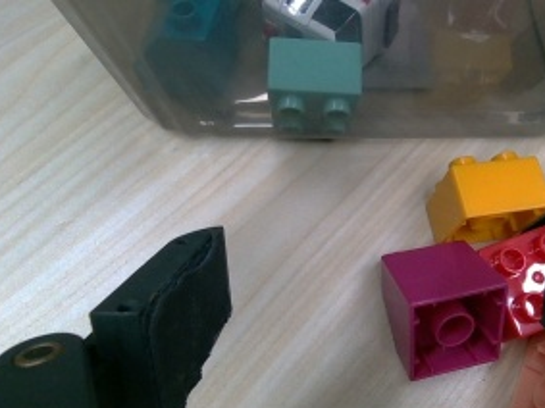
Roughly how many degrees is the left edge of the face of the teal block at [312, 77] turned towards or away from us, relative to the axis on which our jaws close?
2° towards us
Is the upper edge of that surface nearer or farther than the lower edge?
nearer
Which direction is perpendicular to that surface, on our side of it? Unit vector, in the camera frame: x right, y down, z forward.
[-0.02, 0.94, -0.35]
